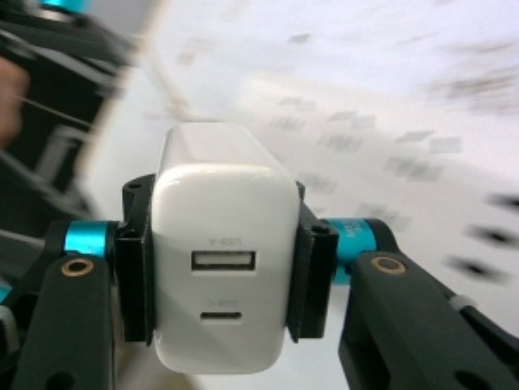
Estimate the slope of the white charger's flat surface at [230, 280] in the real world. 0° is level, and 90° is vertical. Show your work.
Normal (right, down, forward): (0.19, 0.30, -0.94)
Up: (-0.64, -0.29, -0.71)
Result: 63°
